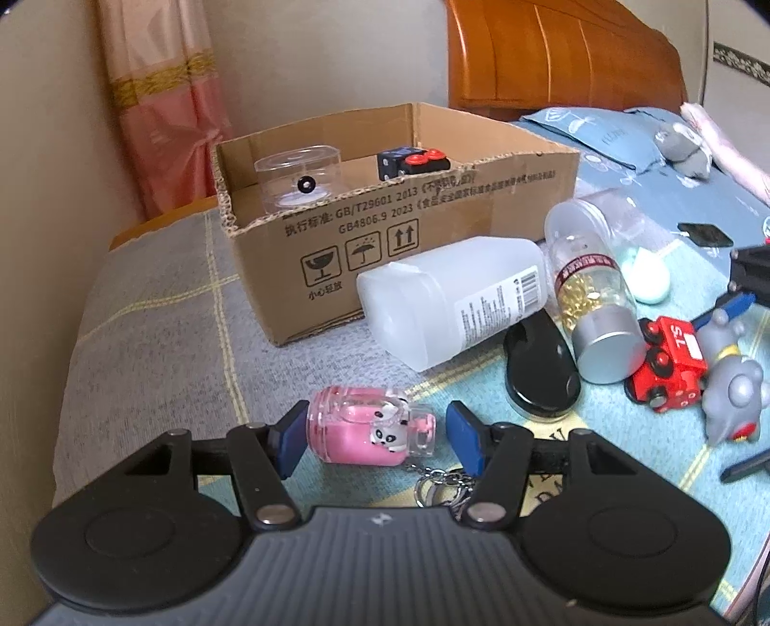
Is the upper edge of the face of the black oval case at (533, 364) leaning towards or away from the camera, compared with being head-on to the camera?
away
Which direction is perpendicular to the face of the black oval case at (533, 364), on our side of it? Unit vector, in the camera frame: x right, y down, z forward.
[-0.12, -0.71, -0.69]
